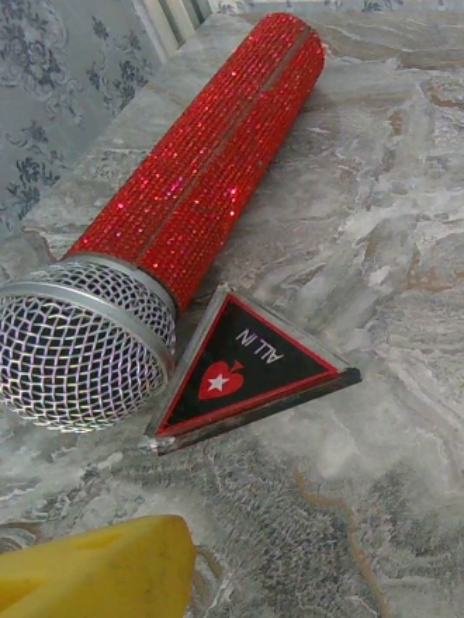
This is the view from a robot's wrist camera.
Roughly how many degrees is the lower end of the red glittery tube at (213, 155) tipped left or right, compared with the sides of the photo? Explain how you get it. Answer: Ends: lower (126, 287); upper (302, 21)
Result: 34 degrees left
